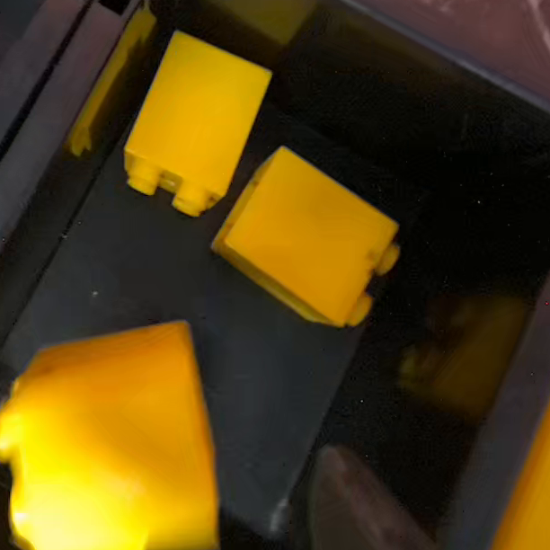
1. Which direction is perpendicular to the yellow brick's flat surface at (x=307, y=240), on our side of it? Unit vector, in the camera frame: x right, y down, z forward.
[0.23, 0.01, -0.97]
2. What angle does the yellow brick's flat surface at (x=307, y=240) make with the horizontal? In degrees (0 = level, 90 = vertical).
1°
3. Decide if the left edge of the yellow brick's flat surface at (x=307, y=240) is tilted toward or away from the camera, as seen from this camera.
toward
